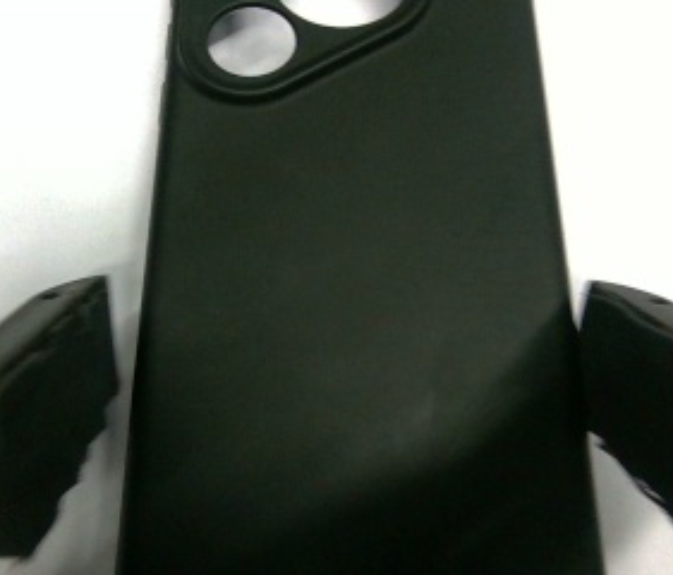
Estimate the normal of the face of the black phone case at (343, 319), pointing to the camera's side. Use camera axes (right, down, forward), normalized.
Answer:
(0.06, -0.20, -0.98)
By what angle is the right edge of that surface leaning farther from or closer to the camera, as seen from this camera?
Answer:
farther from the camera by 4°
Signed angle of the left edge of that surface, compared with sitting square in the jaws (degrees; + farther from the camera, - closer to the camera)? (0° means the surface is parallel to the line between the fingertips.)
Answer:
1
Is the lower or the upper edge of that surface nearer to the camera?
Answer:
the lower edge
